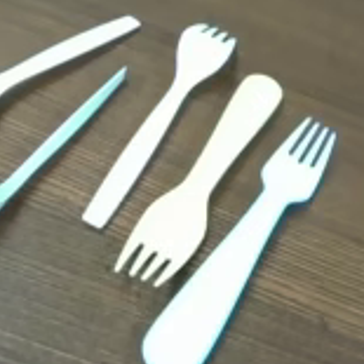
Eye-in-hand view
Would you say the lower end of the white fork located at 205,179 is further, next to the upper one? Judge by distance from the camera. No.
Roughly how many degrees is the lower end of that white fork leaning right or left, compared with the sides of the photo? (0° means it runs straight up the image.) Left by 33 degrees.
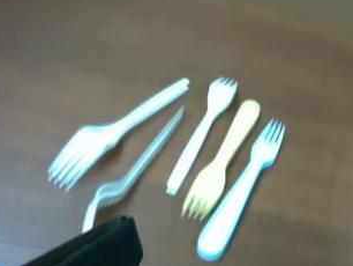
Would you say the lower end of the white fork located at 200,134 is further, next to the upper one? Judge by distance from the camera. No.
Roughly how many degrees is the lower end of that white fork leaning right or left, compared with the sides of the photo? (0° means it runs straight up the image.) Left by 28 degrees.
